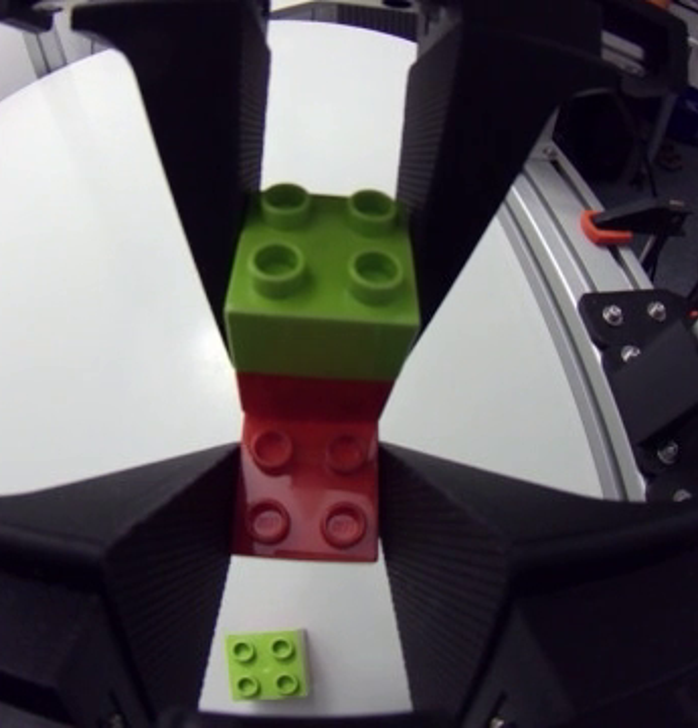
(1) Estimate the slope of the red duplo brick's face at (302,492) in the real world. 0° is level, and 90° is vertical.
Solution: 9 degrees.
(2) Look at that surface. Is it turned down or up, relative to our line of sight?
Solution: Up.
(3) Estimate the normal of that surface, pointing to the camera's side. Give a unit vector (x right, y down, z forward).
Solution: (0.16, -0.48, -0.86)
